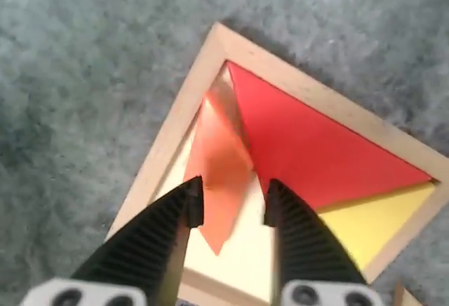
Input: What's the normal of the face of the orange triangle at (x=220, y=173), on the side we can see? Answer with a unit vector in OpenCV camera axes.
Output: [-0.14, 0.44, -0.89]
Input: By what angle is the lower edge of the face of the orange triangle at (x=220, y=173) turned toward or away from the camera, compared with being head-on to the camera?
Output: 30° away from the camera
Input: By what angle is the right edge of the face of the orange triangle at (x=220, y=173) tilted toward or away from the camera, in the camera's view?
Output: 10° toward the camera
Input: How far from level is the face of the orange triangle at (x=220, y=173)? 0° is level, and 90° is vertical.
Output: 7°
